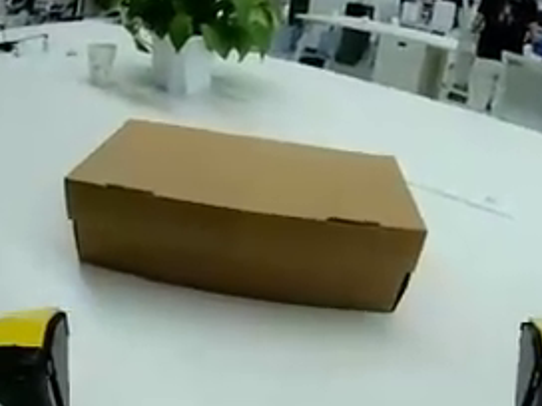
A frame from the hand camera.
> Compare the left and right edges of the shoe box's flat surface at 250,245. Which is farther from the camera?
left
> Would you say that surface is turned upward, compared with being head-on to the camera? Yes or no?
no
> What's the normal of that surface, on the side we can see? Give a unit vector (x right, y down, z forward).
x=-0.09, y=0.52, z=-0.85
